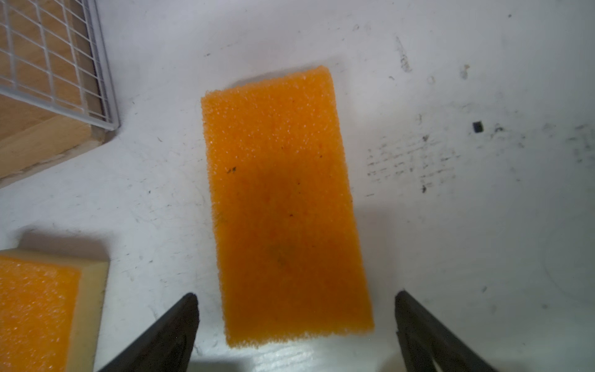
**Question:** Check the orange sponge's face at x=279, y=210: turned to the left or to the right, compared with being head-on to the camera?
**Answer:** left

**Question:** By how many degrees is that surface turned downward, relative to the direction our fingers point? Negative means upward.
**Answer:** -32

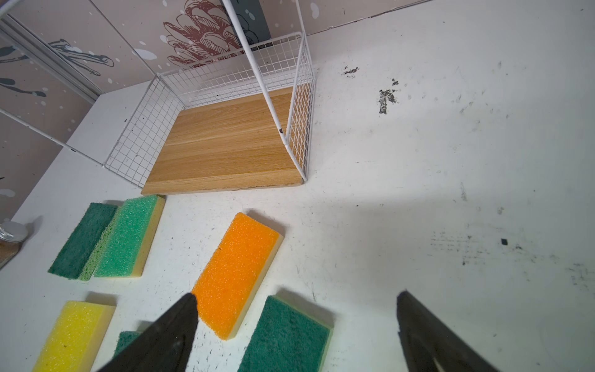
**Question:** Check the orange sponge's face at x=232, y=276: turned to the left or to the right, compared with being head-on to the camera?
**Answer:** left

